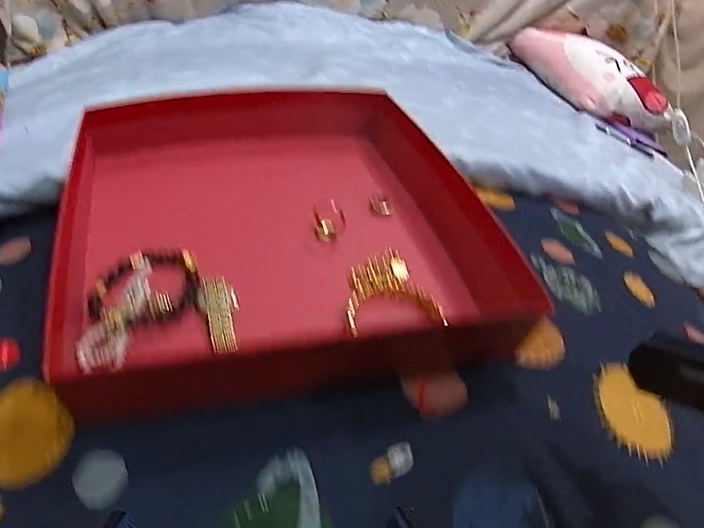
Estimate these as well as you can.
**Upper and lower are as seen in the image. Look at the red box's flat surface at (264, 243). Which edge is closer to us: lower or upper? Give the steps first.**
Normal (right, down, forward): (0.21, -0.72, -0.66)
Result: lower

